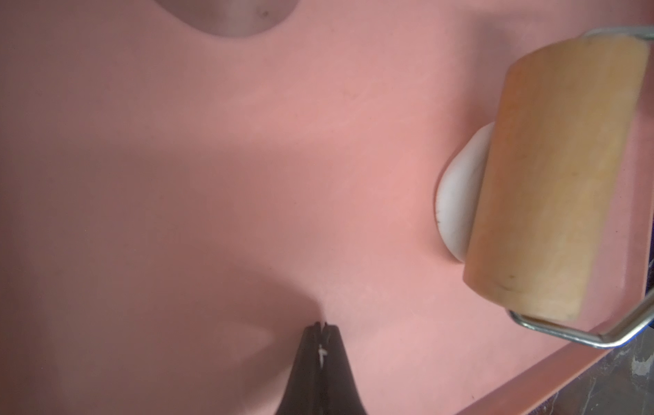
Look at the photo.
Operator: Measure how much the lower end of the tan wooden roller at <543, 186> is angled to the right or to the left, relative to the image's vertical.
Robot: 8 degrees to the left
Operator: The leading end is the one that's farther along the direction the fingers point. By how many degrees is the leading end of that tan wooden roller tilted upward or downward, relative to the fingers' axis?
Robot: 69 degrees upward
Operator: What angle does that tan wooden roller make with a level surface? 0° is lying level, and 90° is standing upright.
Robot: 0 degrees
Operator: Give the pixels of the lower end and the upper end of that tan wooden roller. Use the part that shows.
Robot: <525, 315> and <564, 41>
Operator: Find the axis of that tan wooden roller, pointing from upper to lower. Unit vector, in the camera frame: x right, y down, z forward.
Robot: x=-0.06, y=0.99, z=0.10
